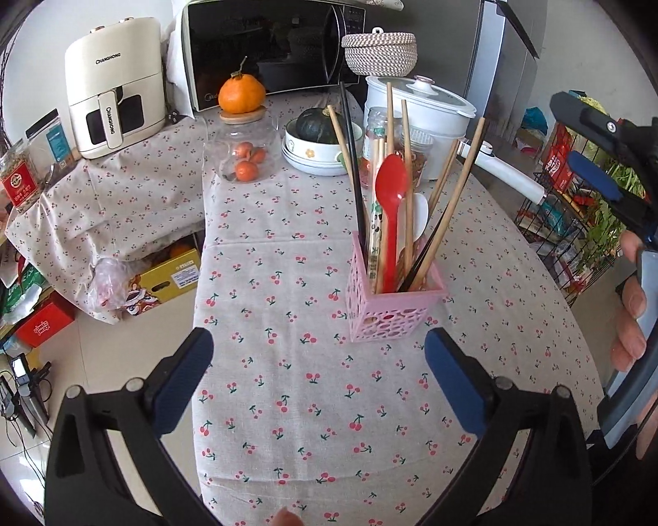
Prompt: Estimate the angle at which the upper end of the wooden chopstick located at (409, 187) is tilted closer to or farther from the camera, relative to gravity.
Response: Farther from the camera by 19°

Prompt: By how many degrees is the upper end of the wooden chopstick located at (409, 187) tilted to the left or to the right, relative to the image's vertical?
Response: To the left by 1°

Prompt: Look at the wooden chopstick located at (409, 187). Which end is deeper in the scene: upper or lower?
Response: The lower end

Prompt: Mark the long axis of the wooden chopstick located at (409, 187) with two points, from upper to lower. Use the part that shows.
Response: (403, 99) and (407, 275)

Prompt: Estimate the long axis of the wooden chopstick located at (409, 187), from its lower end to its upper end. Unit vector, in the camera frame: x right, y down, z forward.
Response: x=-0.09, y=-0.89, z=-0.46

